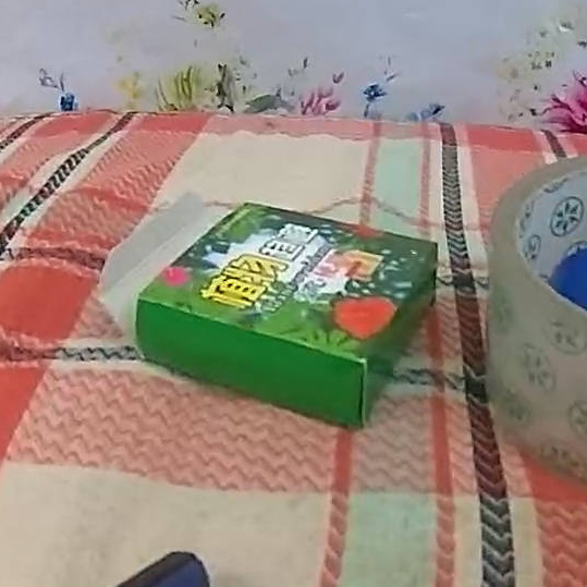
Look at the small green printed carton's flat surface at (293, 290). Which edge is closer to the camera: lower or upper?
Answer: Lower.
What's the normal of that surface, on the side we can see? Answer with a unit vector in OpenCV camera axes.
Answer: (0.02, -0.84, -0.54)
